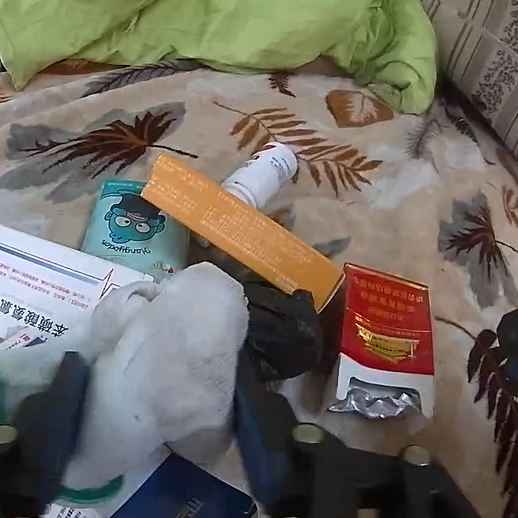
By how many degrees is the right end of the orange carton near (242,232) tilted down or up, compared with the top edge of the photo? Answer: down by 33 degrees
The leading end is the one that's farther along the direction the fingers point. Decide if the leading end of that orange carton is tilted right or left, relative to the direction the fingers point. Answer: left
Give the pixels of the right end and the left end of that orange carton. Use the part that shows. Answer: (334,293) and (148,174)
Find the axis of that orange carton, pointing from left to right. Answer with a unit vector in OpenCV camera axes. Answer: (0.84, 0.54, 0.05)
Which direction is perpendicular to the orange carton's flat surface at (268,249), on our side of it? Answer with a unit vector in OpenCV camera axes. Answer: (0.15, -0.09, -0.99)
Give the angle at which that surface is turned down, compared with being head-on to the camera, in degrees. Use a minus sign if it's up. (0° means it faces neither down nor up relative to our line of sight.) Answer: -7
